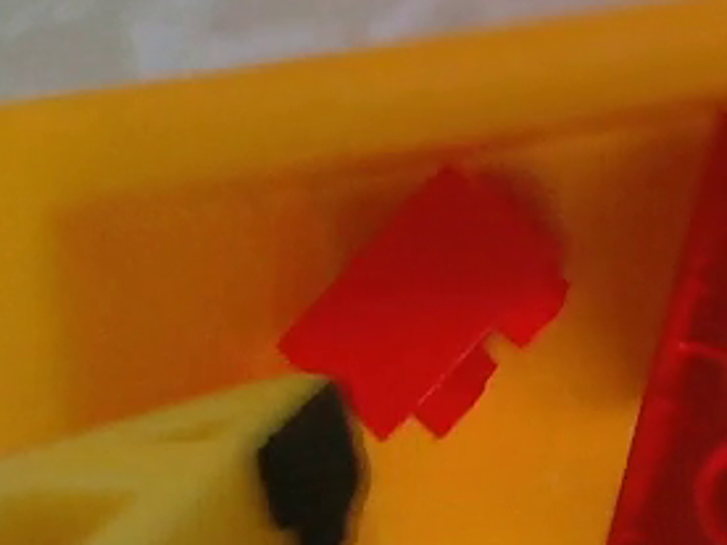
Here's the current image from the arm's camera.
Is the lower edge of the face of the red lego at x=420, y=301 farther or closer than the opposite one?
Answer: farther
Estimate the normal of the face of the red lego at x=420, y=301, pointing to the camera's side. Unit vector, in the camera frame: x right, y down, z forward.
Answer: [-0.14, 0.13, -0.98]
